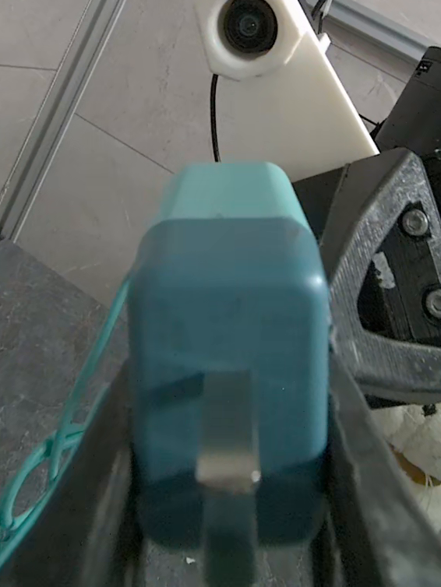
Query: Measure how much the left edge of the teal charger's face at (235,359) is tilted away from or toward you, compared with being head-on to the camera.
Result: 1° away from me
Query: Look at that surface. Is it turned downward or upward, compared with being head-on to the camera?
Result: downward
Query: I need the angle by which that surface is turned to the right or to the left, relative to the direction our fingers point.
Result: 2° to the left
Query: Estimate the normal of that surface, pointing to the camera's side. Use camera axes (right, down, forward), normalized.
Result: x=-0.04, y=0.45, z=-0.89
